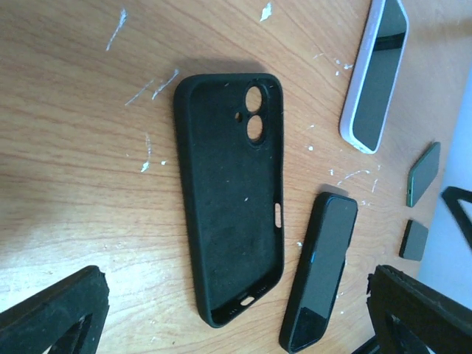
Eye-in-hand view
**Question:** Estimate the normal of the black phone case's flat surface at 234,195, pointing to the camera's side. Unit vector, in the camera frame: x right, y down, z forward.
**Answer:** x=0.71, y=0.17, z=-0.68

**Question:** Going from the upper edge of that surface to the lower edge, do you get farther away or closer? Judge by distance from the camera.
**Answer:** farther away

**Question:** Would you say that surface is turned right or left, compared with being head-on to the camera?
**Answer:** right

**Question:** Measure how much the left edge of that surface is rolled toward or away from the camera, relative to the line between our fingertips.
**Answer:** toward by 46 degrees

